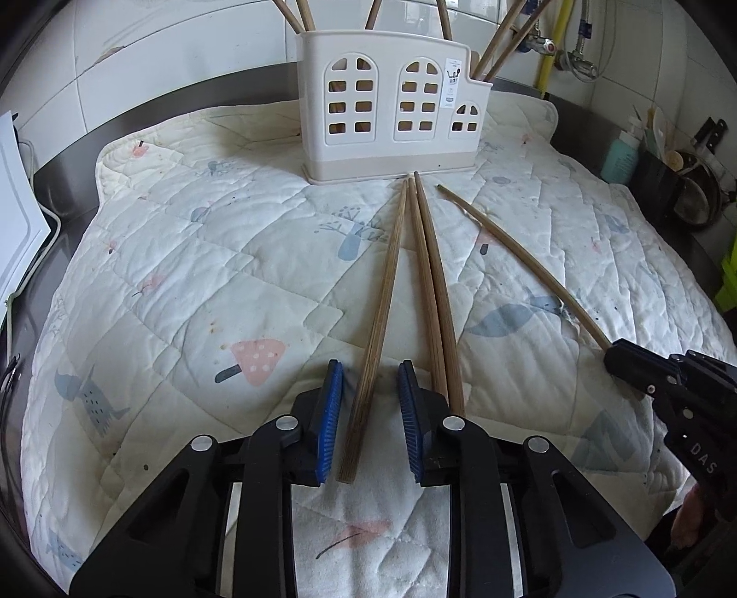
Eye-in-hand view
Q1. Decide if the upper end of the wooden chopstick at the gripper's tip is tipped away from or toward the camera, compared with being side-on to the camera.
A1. Away

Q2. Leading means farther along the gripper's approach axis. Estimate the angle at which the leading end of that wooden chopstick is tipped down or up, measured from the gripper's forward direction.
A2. Up by 34°

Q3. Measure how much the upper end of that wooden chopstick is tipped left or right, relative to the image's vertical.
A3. Right by 12°

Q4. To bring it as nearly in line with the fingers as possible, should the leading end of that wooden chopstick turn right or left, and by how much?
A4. Turn it left by 13°

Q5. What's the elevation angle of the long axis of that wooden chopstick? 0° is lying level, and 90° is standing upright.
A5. 1°

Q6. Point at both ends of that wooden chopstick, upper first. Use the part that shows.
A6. (407, 181) and (345, 483)

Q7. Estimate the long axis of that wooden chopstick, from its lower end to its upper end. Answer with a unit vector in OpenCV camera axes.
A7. (0.19, -0.74, 0.64)

